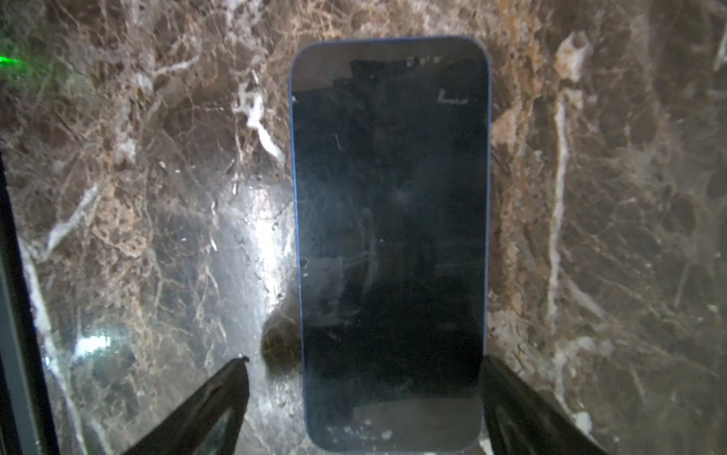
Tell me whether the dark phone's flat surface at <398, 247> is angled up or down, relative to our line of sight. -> down
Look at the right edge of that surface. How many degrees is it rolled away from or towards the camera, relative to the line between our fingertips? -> towards the camera by 2°
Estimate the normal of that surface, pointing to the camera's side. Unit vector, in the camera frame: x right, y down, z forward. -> (-0.02, 0.08, -1.00)
